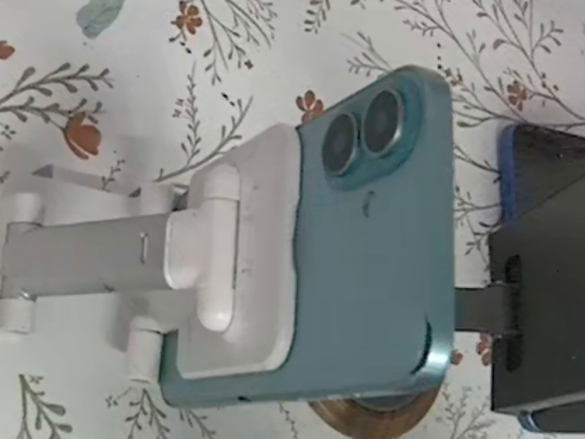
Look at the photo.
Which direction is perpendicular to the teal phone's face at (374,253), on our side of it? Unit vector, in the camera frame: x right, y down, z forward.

[-0.84, -0.17, -0.51]

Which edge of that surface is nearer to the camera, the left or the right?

Right

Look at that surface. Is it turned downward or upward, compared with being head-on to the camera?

Up

